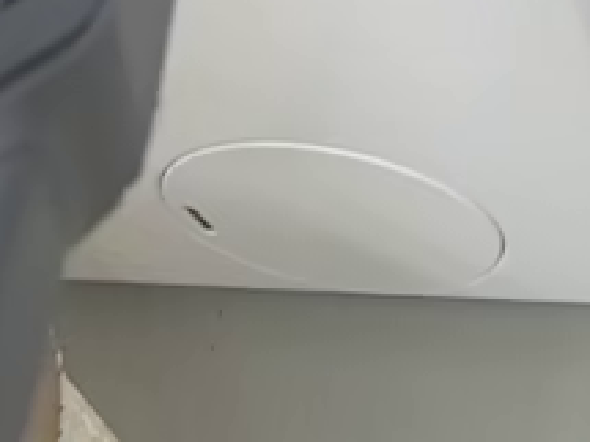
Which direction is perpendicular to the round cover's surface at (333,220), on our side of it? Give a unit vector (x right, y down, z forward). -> x=-0.23, y=0.90, z=-0.37
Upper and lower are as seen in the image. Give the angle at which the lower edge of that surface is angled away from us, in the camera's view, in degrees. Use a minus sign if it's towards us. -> 67
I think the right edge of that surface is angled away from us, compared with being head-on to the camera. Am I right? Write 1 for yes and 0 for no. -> 0
